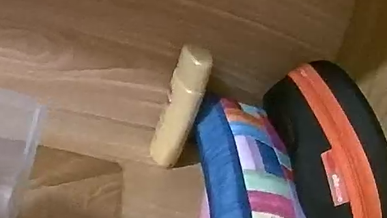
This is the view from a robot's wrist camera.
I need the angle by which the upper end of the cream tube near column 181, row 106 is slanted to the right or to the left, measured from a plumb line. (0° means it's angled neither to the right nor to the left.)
Left by 1 degree

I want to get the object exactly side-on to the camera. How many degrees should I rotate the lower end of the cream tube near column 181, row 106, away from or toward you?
Turn it toward me by 28 degrees

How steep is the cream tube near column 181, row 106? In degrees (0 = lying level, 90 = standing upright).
89 degrees

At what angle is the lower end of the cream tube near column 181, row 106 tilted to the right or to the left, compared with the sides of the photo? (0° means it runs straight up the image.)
Left by 18 degrees

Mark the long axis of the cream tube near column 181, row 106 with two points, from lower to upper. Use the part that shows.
column 160, row 165 and column 199, row 46

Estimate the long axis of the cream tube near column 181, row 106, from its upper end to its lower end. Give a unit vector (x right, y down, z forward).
[-0.32, 0.83, 0.45]

